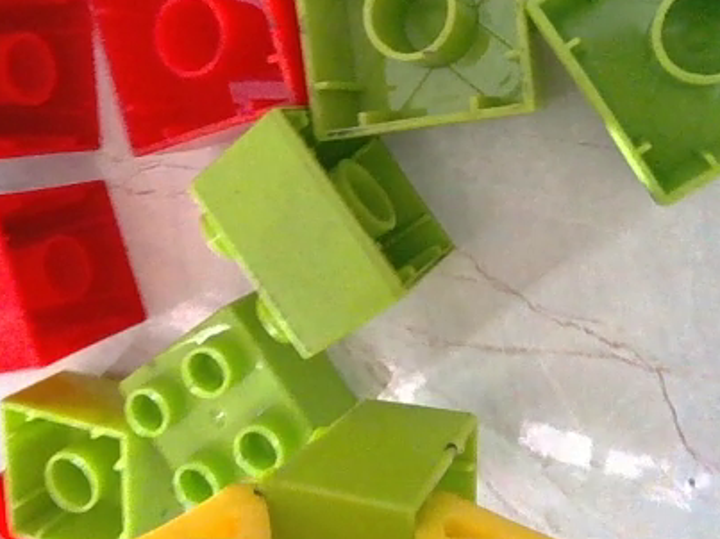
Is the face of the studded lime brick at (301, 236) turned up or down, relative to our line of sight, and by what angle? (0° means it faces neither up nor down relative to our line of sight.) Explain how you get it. Normal (right, down, forward): (-0.32, 0.20, -0.92)
Result: down by 10°
